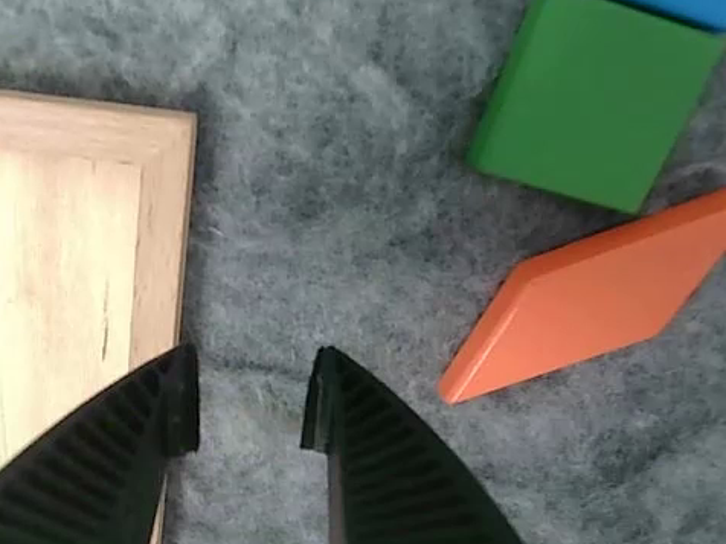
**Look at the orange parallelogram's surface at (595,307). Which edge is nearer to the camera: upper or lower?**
Upper

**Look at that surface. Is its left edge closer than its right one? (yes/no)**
Yes

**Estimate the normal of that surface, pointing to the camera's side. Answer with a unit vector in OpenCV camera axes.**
x=0.18, y=0.44, z=-0.88

